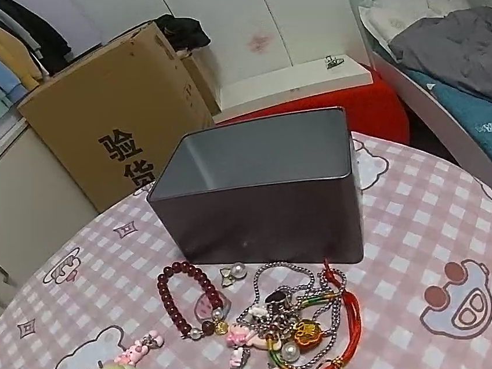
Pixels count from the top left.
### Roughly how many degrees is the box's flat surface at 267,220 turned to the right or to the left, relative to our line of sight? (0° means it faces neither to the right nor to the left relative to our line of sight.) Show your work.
Normal (right, down, forward): x=-0.20, y=0.61, z=-0.77
Result: left by 14 degrees

